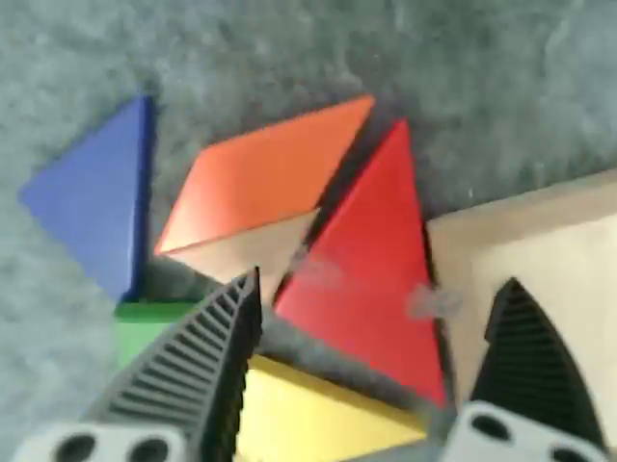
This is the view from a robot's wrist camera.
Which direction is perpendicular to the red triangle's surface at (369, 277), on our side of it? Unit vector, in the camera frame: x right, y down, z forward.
(0.03, 0.33, -0.94)
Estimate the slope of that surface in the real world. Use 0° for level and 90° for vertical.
1°
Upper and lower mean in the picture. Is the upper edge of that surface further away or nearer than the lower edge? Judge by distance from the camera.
nearer
